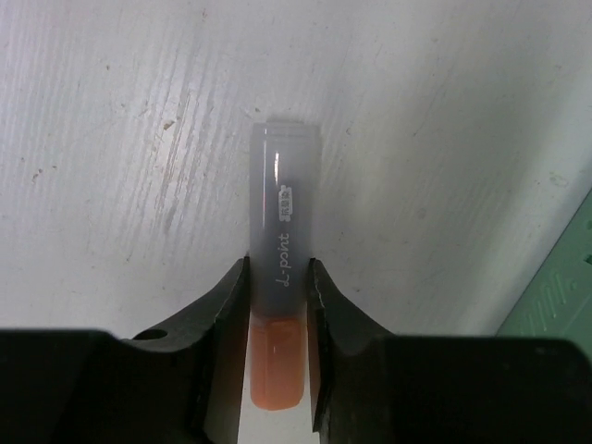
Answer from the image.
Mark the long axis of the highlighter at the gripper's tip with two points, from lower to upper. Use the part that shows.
(x=278, y=410) and (x=282, y=122)
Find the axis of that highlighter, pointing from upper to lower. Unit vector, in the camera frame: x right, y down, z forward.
(-0.02, 0.99, 0.16)
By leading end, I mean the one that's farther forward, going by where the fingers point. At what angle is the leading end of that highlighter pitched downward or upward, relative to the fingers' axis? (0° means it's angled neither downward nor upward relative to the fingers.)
49 degrees upward.
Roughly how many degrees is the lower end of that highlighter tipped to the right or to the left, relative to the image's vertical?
1 degree to the left.
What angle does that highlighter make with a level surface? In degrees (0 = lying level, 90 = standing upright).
6 degrees.
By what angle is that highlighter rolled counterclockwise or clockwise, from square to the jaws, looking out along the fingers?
1 degree clockwise.
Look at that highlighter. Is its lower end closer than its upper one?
No.
